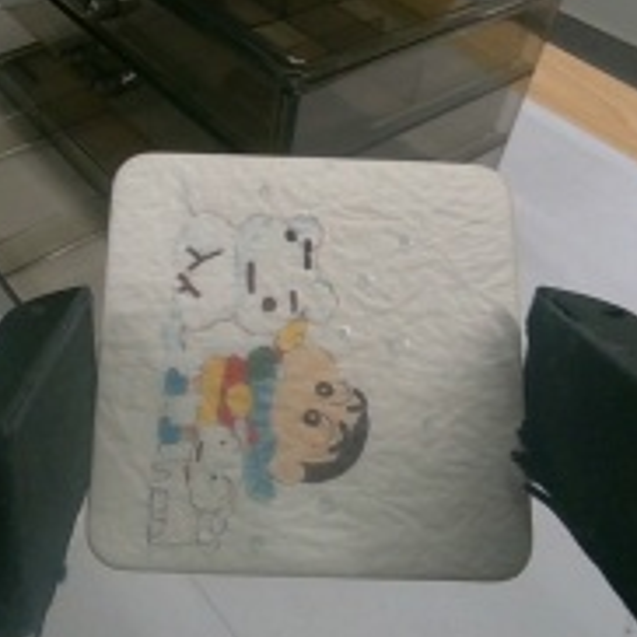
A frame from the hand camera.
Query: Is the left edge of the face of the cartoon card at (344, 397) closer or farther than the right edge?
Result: Closer.
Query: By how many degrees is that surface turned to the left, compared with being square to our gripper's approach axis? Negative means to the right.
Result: -2
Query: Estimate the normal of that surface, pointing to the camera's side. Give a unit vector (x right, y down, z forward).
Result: [0.13, -0.23, -0.96]
